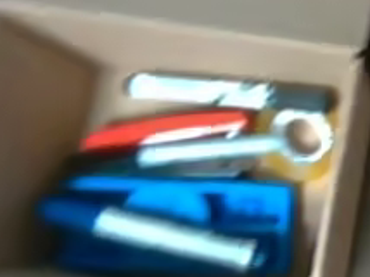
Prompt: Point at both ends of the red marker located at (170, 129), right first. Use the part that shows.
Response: (254, 119) and (78, 139)

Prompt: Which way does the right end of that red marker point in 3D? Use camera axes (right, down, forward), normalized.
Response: (0.93, -0.12, -0.36)

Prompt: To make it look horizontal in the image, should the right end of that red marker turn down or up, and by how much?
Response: turn it 7 degrees down

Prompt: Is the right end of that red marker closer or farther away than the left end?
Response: closer

